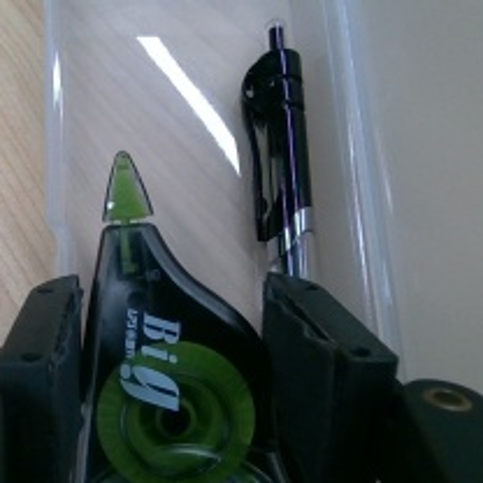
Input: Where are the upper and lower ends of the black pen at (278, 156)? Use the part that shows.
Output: (268, 25) and (287, 276)
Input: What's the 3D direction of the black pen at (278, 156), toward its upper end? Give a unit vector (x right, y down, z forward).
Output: x=-0.08, y=-0.99, z=0.10
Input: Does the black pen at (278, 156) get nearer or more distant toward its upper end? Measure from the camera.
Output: More distant
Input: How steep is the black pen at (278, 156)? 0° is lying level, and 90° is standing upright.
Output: 7 degrees
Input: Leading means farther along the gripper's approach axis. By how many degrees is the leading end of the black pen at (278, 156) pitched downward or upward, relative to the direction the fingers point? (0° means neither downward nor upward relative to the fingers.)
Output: 70 degrees upward
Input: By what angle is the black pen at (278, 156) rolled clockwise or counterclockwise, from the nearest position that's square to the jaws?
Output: 4 degrees counterclockwise
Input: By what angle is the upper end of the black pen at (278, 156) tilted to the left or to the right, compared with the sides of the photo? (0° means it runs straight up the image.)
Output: 4 degrees to the left
